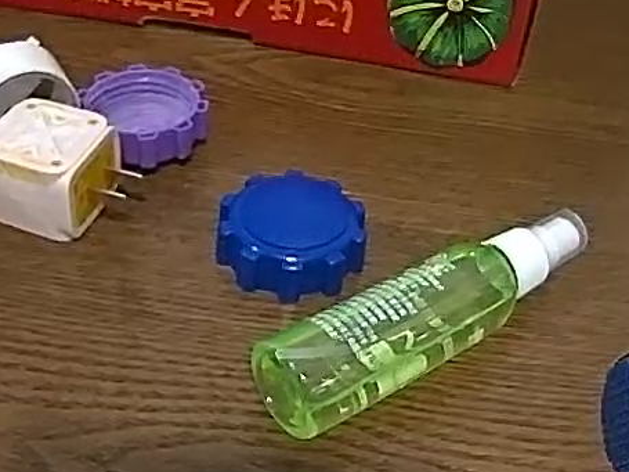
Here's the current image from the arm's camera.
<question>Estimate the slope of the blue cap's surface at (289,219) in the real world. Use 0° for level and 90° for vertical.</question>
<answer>0°</answer>
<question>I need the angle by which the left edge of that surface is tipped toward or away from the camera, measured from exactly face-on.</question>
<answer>5° toward</answer>
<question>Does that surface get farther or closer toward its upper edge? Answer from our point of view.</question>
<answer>farther</answer>
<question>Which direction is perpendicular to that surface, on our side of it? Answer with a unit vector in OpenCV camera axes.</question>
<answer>x=0.07, y=-0.73, z=-0.68</answer>
